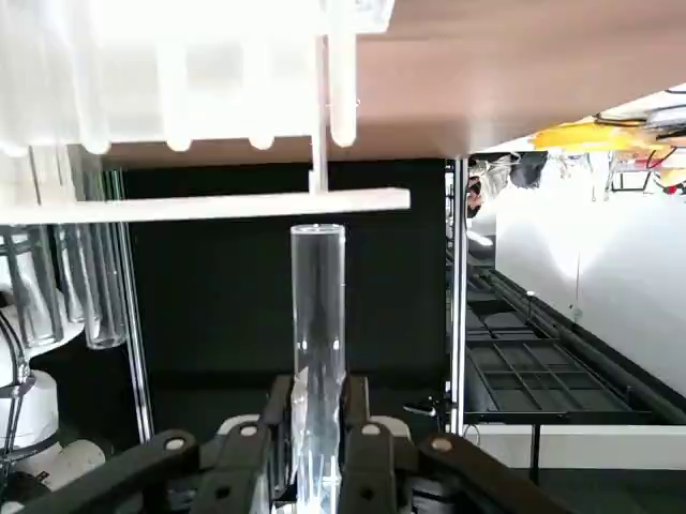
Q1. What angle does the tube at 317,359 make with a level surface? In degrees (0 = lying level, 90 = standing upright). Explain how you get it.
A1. Ends: lower 317,513; upper 318,225
Axis, upper to lower (right, down, forward): (-0.01, 1.00, 0.04)
Up: (0.04, 0.99, 0.16)
Result: 83 degrees

